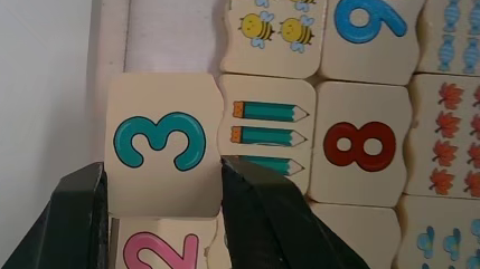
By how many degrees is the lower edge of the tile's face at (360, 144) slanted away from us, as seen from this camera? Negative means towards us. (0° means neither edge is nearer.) 5
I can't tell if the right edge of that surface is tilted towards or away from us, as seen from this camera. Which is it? Away.
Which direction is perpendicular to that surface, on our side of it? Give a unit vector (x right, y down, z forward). [0.26, 0.06, -0.96]
